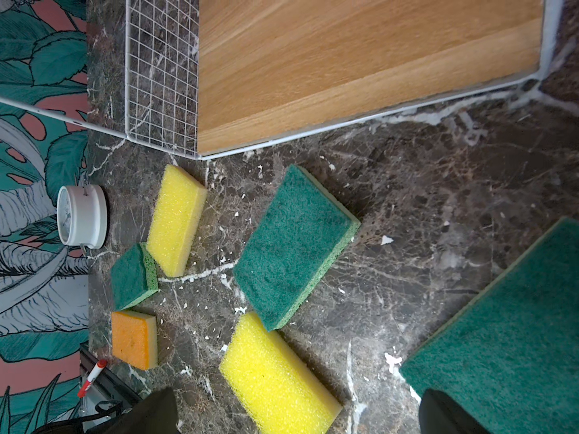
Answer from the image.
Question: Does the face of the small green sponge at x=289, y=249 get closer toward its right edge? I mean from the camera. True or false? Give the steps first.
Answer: Normal (right, down, forward): (-0.62, -0.07, -0.78)
Result: True

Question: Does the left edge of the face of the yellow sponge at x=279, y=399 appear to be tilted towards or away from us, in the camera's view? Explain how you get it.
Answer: Normal (right, down, forward): (-0.62, -0.07, -0.78)
Result: Away from us

